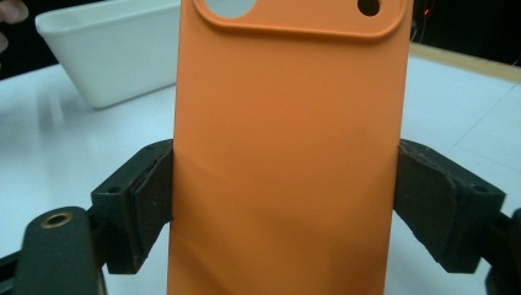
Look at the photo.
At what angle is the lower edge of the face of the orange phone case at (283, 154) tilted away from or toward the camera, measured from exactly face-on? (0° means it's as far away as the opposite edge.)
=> 7° away
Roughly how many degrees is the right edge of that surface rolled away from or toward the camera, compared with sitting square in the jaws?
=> 2° toward
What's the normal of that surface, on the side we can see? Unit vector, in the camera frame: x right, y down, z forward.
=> [-0.02, 0.10, -1.00]
